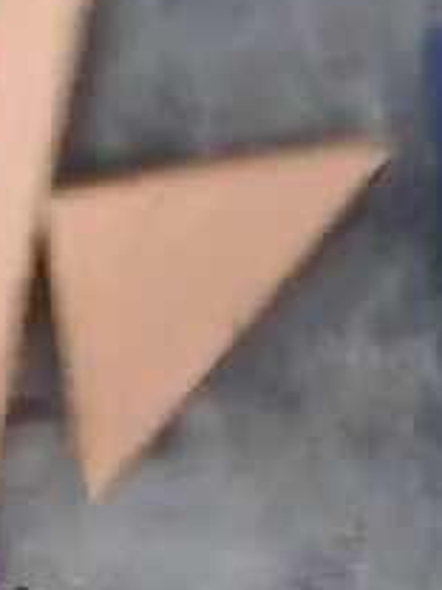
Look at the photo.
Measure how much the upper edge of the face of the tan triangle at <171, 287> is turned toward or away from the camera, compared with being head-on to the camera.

toward by 14 degrees

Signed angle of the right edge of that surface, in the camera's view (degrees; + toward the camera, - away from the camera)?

-5

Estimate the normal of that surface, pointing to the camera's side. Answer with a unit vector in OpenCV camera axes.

(0.11, 0.25, -0.96)

